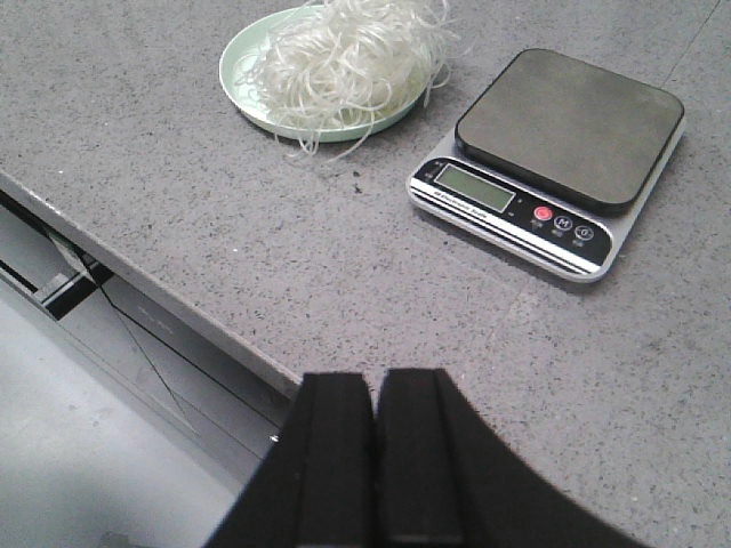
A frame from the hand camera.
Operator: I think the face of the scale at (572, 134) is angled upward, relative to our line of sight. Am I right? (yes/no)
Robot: yes
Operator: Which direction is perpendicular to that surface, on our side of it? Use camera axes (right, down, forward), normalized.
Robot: x=0.01, y=-0.57, z=-0.82
